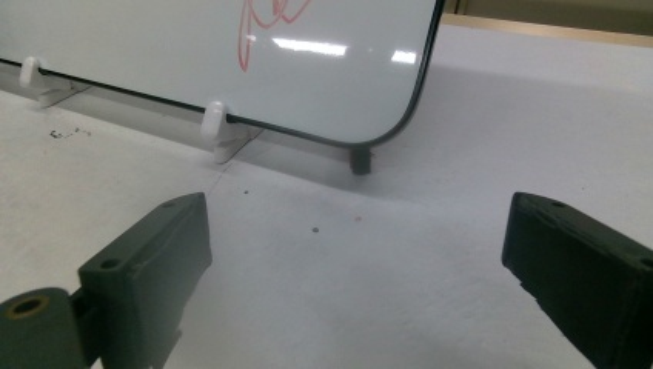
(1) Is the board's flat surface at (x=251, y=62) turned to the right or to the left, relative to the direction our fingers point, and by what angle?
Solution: left by 21°
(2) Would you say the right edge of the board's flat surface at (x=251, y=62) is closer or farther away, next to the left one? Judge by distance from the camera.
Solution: closer
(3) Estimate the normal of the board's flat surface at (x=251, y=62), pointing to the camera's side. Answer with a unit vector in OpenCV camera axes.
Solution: [-0.33, 0.04, -0.94]
